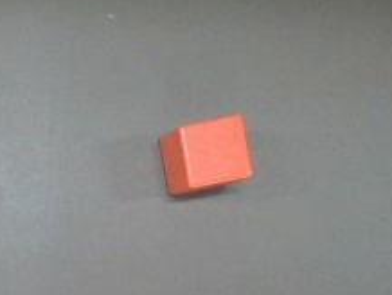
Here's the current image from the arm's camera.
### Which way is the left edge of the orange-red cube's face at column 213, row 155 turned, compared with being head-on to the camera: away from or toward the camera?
Toward.

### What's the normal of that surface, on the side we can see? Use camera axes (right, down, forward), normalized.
[0.34, -0.13, -0.93]

